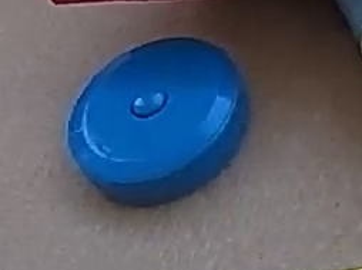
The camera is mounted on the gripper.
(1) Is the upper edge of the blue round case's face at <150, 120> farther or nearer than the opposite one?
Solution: Farther.
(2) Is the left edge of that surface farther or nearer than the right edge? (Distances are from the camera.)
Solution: Farther.
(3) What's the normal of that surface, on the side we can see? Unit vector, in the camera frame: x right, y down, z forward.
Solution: [-0.33, -0.58, -0.74]
